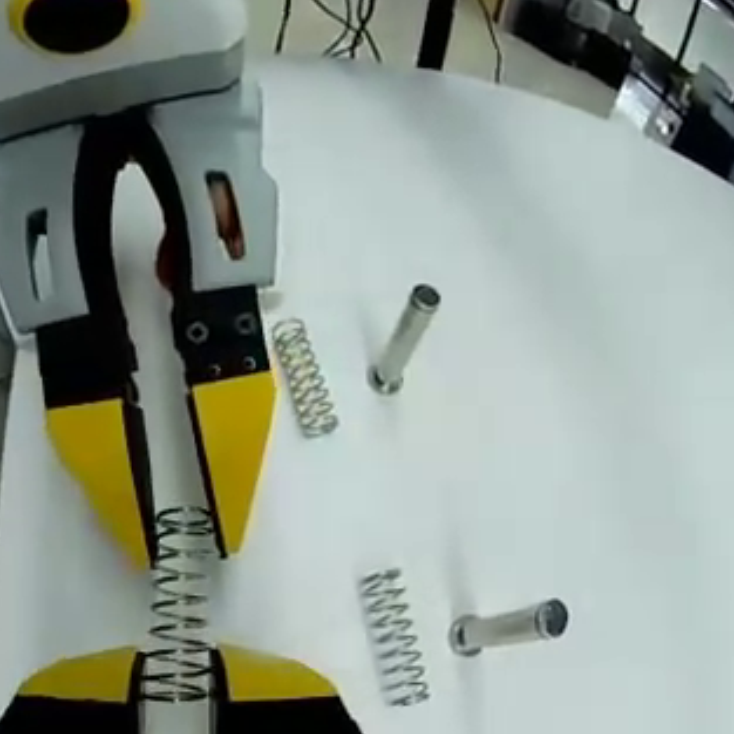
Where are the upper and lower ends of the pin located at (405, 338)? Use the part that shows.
(432, 285) and (377, 390)
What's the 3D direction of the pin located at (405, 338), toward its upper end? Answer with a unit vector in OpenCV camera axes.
x=0.26, y=-0.52, z=-0.81
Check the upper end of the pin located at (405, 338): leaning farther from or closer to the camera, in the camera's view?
closer to the camera
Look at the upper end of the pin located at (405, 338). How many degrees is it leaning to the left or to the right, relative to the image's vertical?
28 degrees to the right
